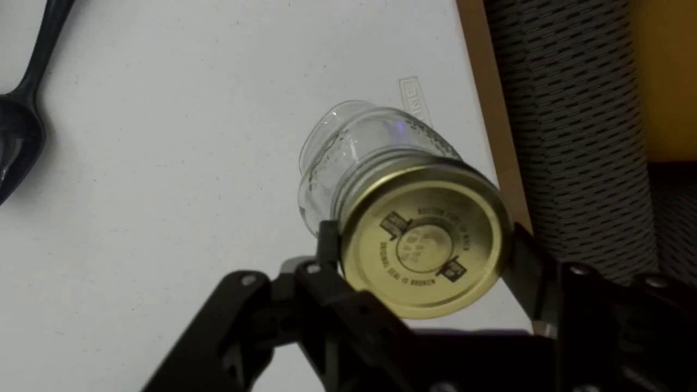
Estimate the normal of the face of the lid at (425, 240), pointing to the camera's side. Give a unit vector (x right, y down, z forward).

(0.07, 0.33, -0.94)

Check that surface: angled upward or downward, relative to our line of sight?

Down.

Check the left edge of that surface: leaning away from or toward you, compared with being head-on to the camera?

Toward.

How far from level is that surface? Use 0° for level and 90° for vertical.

5°.

